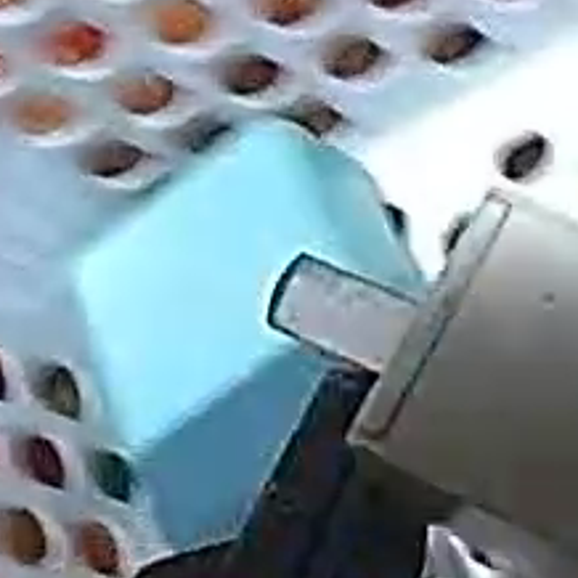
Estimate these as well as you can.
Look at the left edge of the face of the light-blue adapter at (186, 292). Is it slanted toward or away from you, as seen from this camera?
Away.
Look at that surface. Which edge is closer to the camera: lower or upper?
Lower.
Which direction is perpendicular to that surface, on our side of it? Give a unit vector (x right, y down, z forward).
[-0.51, -0.26, -0.82]
